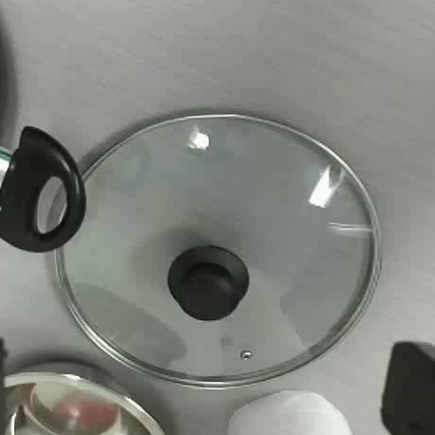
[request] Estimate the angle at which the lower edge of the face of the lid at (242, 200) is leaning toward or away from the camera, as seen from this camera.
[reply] Away from the camera by 25°.
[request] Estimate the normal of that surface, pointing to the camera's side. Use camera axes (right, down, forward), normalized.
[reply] (-0.01, 0.45, -0.89)
